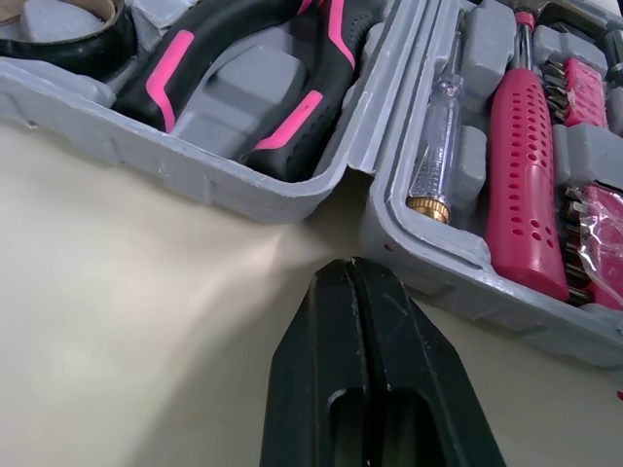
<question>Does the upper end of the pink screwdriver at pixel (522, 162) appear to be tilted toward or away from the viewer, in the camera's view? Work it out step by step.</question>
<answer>Ends: upper (519, 12); lower (524, 298)
Axis, lower to upper (right, down, forward): x=0.30, y=-0.78, z=0.56
Result: Away from the viewer.</answer>
